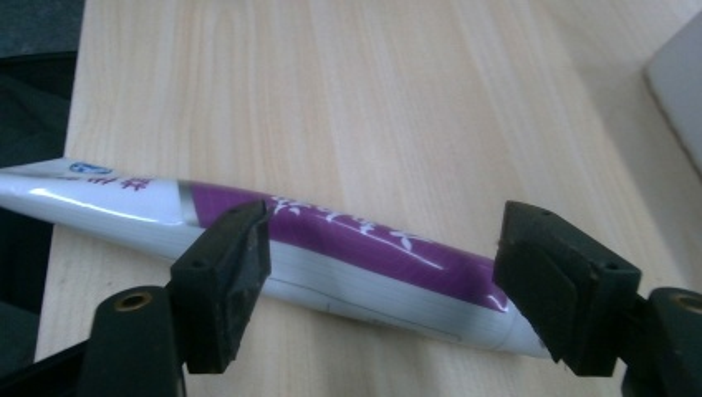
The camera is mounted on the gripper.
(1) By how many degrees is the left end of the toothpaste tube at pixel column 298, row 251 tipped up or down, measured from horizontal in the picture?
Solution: up by 16°
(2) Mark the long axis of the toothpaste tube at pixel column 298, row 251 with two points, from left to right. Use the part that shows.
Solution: column 4, row 163 and column 553, row 325
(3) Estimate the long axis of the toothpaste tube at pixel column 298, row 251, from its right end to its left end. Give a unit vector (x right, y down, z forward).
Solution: [-0.96, -0.28, 0.01]
